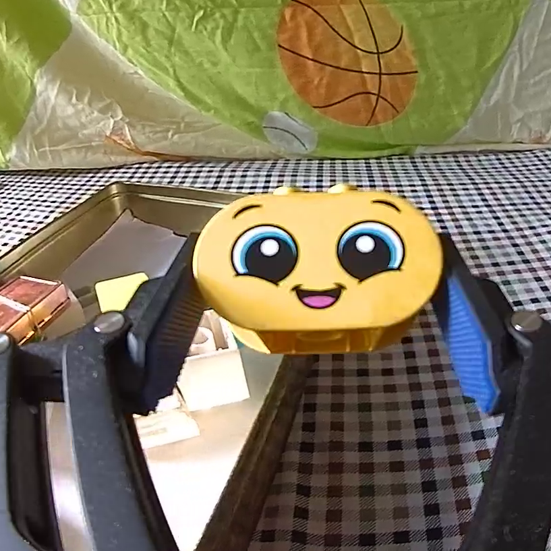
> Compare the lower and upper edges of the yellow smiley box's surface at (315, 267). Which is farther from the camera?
the upper edge
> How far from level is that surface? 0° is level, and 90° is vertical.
33 degrees
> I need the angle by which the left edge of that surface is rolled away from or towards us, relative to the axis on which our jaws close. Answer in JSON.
{"direction": "away", "degrees": 3}
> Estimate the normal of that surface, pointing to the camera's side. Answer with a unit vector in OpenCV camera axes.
(-0.13, -0.34, -0.93)
